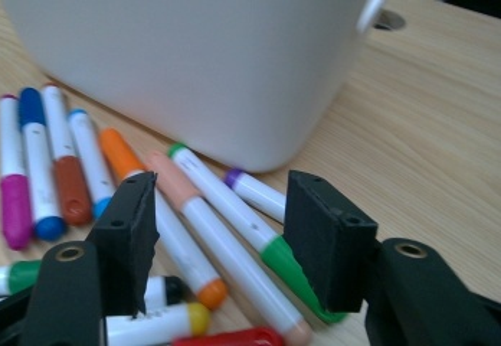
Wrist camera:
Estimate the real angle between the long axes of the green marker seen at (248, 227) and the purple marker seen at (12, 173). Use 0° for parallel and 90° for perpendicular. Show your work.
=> Ends: upper (173, 145); lower (336, 323)
Axis, lower to upper (right, down, forward): x=-0.66, y=-0.65, z=0.37
Other ends: upper (6, 95); lower (19, 248)
Other axis, lower to upper: x=-0.50, y=-0.70, z=0.51
Result: 13 deg
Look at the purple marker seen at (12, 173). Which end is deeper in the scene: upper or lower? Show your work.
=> Ends: upper (6, 95); lower (19, 248)
Axis, lower to upper (right, down, forward): x=-0.50, y=-0.70, z=0.51
Result: upper
